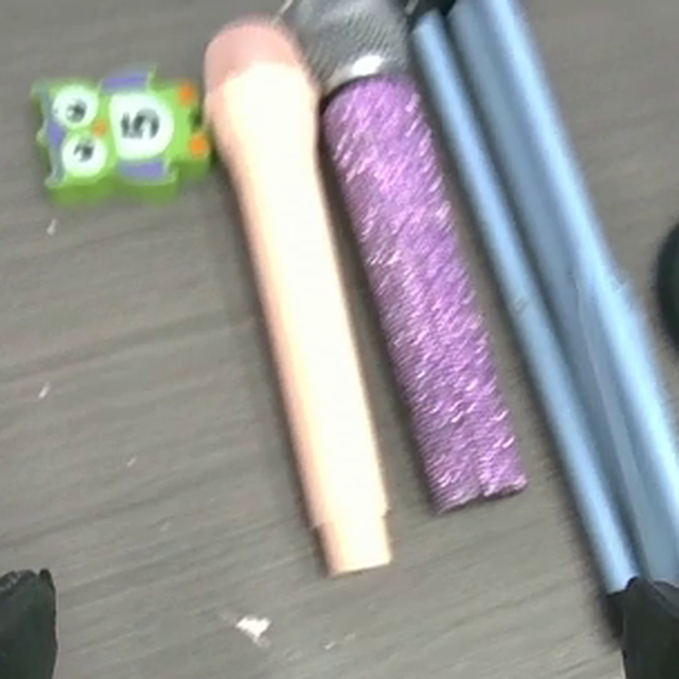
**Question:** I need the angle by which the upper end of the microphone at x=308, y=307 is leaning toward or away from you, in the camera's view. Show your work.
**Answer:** Ends: upper x=248, y=19; lower x=363, y=569
Axis, lower to upper (right, down, forward): (-0.20, -0.95, 0.24)
Result: 18° away from me.

